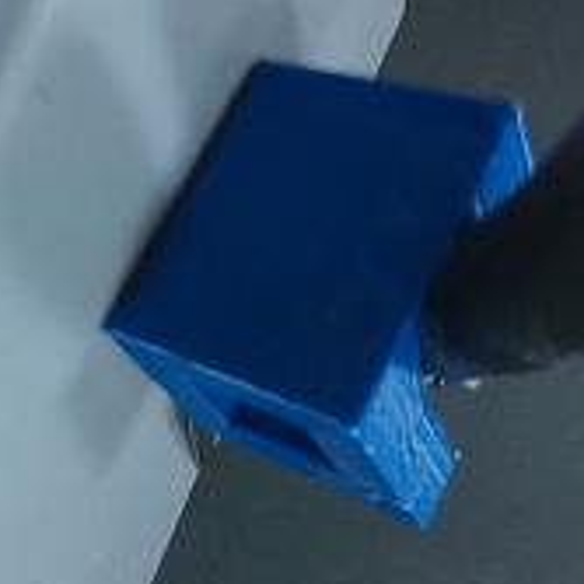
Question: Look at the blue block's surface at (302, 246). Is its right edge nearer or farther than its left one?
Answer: nearer

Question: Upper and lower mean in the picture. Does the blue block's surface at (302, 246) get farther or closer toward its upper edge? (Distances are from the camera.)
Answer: farther

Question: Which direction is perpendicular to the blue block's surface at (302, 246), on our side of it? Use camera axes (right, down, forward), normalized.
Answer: (-0.23, -0.42, -0.88)

